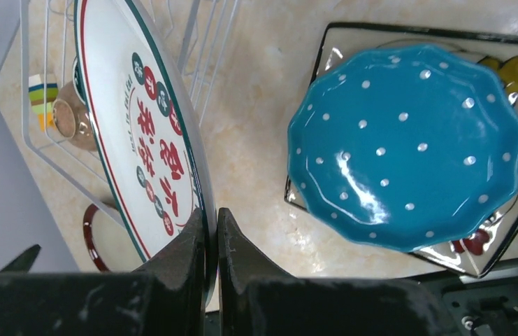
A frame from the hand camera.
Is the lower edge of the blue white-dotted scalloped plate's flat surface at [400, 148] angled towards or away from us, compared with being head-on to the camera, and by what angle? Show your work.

Normal (right, down, forward): (-0.40, 0.24, -0.88)
Result: away from us by 11°

